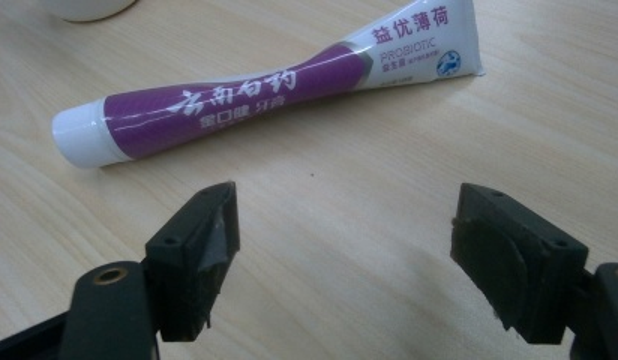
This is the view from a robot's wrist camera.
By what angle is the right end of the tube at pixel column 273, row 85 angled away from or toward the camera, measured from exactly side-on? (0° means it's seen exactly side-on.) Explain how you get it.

Ends: right column 477, row 26; left column 59, row 149
Axis, left to right (right, down, forward): x=0.95, y=-0.31, z=0.07
Result: Away from the camera by 5°

